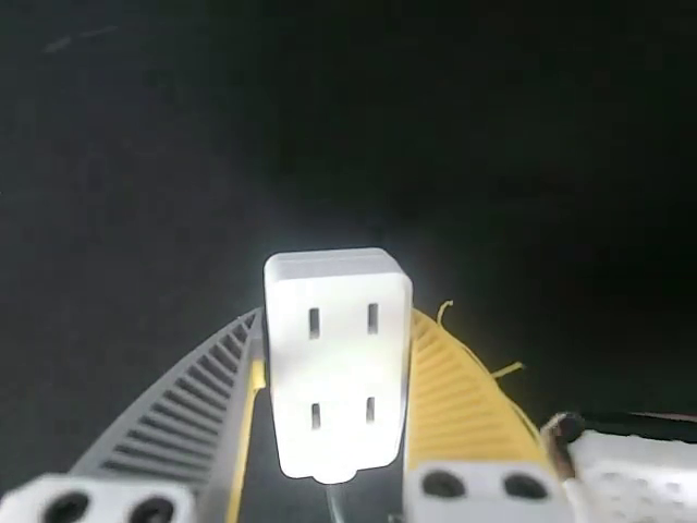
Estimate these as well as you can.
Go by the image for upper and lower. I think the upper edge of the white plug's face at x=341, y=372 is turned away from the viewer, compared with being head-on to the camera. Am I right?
no
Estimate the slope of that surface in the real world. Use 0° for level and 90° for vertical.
14°
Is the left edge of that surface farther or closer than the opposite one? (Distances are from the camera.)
closer
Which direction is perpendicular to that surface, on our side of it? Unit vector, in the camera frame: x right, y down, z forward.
x=0.14, y=0.28, z=-0.95
